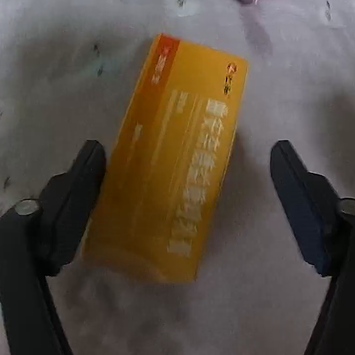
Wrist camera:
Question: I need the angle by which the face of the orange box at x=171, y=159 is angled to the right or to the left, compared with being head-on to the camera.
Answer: To the right by 4°

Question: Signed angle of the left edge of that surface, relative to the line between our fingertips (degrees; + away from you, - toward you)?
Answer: -6

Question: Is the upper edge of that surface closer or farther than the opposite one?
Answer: Farther

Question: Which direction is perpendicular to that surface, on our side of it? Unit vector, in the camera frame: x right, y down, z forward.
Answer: x=0.09, y=-0.10, z=-0.99

